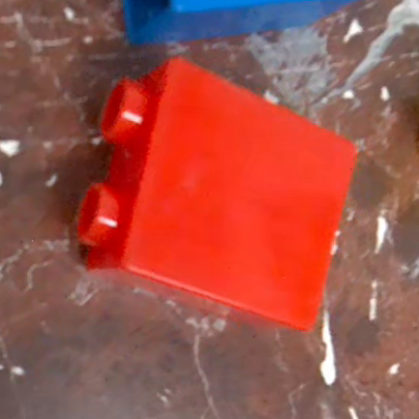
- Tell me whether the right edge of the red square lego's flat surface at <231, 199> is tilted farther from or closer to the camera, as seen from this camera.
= farther
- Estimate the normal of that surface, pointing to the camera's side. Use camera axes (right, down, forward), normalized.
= (0.54, -0.08, -0.84)
